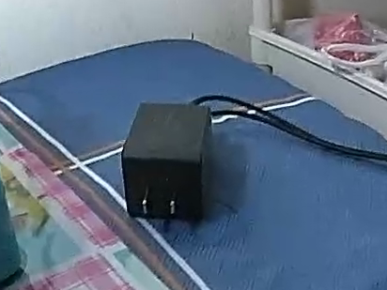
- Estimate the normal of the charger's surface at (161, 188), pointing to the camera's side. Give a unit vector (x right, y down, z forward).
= [-0.07, 0.46, -0.89]
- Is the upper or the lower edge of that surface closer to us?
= Upper.
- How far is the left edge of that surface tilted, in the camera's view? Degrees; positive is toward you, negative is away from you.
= -7
